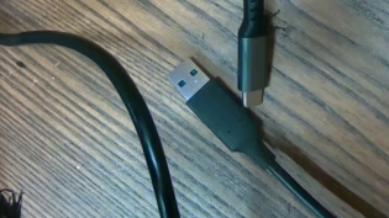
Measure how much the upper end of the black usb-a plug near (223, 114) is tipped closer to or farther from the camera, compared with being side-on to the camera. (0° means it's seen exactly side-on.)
2 degrees farther

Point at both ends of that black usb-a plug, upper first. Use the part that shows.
(178, 66) and (270, 164)

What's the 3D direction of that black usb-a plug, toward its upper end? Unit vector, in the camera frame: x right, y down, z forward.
[-0.68, -0.73, 0.10]

